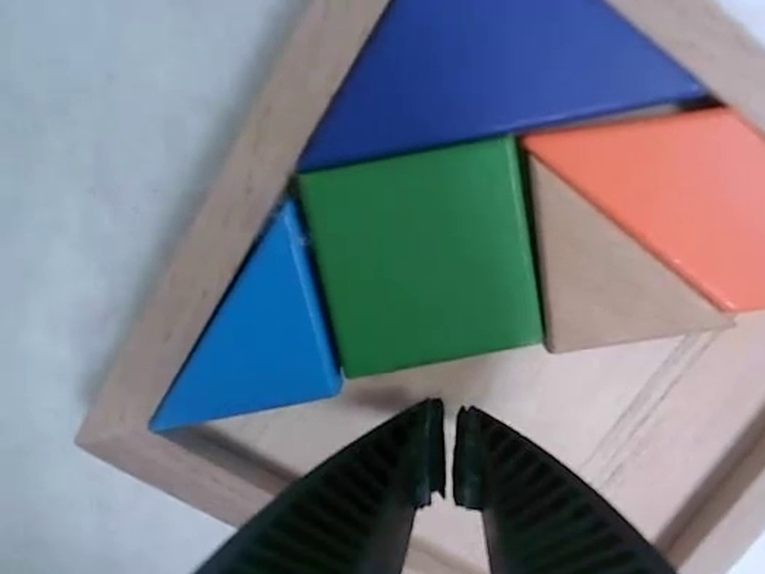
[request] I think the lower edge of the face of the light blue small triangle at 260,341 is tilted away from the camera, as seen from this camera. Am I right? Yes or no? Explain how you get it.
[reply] Normal (right, down, forward): [-0.11, 0.17, -0.98]
Result: Yes.
